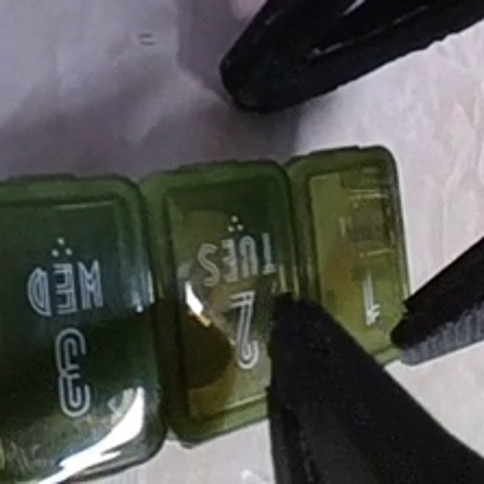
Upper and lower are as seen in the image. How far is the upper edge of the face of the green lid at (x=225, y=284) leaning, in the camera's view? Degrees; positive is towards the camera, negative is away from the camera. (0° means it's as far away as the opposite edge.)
0
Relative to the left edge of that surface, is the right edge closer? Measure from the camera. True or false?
False
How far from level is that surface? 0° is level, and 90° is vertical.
2 deg
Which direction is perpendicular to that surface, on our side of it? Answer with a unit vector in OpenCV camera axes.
[0.65, -0.05, -0.76]
